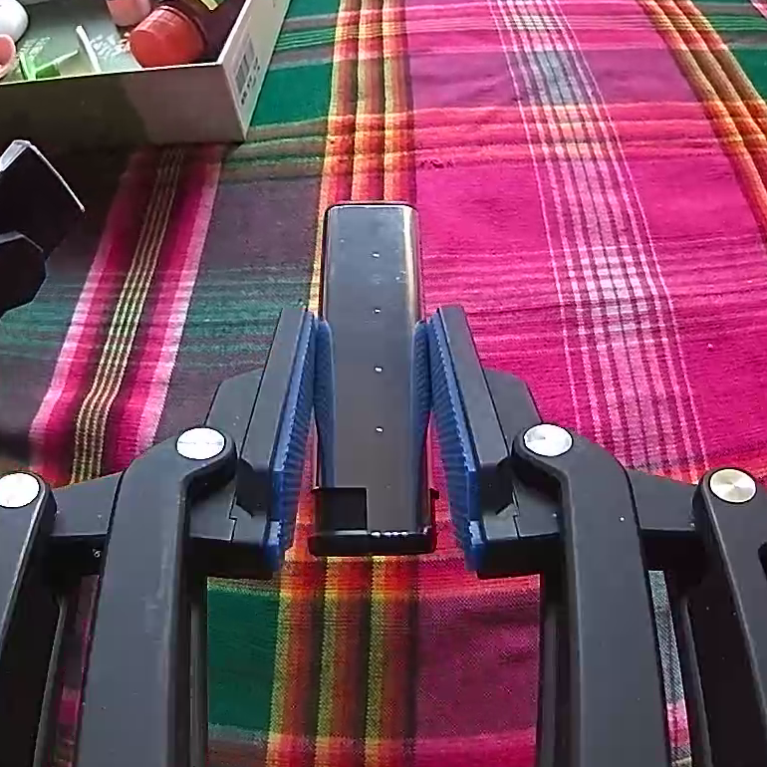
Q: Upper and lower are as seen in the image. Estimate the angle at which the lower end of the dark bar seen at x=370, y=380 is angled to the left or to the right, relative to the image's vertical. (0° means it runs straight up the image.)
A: To the right by 2°.
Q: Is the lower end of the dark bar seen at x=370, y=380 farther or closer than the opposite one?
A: Closer.
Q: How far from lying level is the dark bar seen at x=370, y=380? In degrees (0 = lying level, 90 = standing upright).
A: 3°.
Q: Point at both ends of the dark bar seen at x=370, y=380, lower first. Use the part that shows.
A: x=375, y=556 and x=365, y=202
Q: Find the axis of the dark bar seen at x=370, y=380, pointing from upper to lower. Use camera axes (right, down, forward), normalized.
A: (0.04, 0.89, -0.46)
